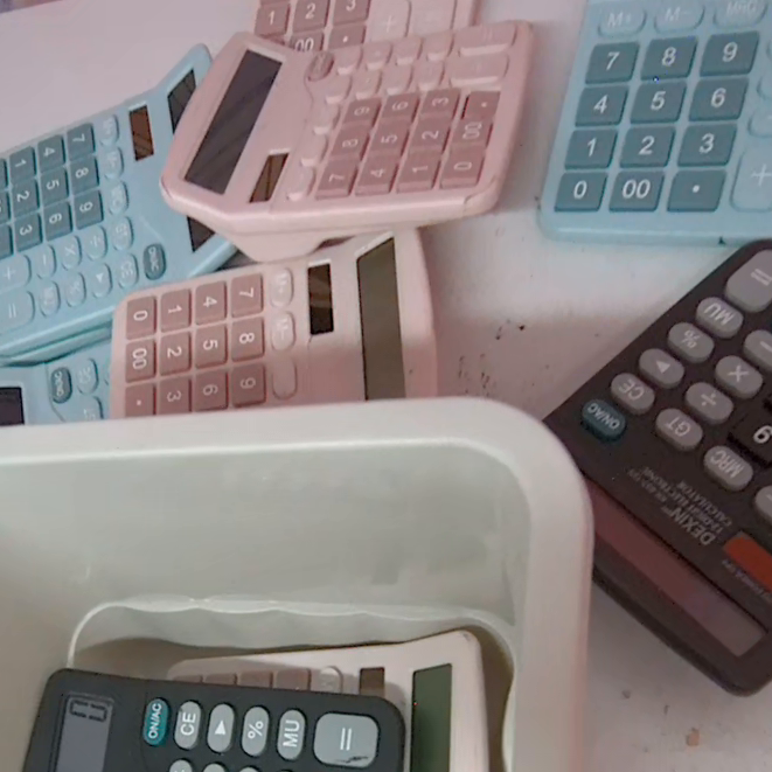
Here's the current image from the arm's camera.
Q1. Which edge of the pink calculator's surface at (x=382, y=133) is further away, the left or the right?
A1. left

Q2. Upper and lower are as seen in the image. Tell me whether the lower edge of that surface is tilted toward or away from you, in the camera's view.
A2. toward

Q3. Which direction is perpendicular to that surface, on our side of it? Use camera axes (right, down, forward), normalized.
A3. [-0.14, -0.73, -0.66]

